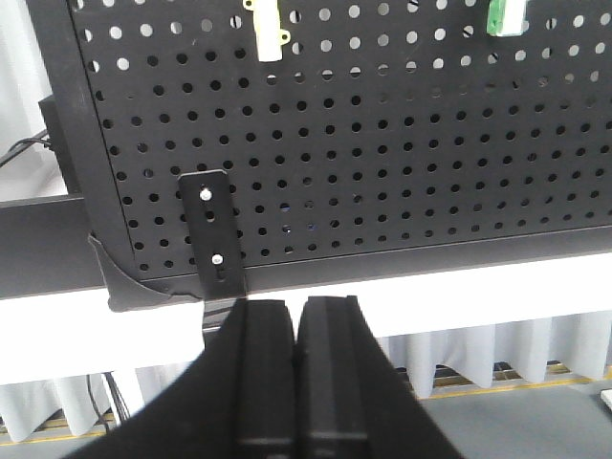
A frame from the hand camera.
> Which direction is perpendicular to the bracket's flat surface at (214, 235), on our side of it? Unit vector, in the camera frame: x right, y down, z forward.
x=0.15, y=0.43, z=-0.89
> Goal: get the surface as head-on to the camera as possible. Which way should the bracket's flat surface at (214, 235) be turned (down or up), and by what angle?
Turn it 26° up
